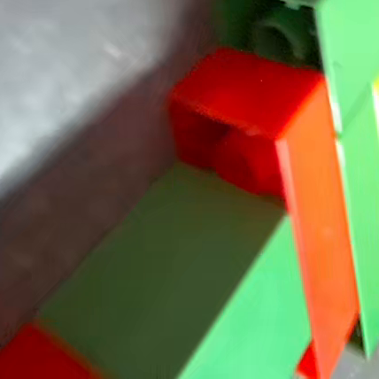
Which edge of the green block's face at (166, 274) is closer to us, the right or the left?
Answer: the right edge
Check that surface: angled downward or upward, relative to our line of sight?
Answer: upward
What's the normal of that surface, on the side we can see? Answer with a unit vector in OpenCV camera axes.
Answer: (-0.25, -0.71, -0.65)
